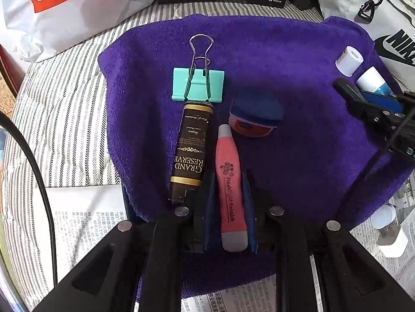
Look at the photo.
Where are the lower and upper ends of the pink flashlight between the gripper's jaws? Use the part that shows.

236,252 and 224,124

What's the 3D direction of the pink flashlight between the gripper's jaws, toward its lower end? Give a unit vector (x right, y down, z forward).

x=0.04, y=0.94, z=-0.33

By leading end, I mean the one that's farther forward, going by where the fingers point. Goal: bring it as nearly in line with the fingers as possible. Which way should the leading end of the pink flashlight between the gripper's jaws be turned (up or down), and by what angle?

turn it down by 47°

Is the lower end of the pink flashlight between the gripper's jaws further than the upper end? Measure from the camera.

no

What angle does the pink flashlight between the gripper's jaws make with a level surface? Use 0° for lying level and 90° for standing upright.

2°

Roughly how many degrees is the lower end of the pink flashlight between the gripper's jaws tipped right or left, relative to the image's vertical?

right by 5°

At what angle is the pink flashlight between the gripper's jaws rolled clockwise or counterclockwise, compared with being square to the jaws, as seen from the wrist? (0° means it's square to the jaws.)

counterclockwise by 6°

